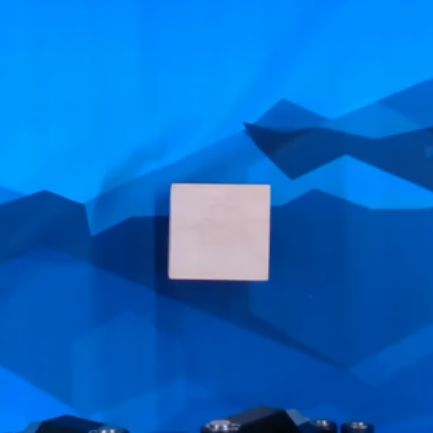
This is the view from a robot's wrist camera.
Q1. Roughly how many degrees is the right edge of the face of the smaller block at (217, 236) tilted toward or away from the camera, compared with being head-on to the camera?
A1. 2° away from the camera

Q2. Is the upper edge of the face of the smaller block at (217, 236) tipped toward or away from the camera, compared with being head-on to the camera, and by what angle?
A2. 1° toward the camera

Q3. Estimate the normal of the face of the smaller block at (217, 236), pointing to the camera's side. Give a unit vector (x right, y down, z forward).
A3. (0.04, -0.01, -1.00)

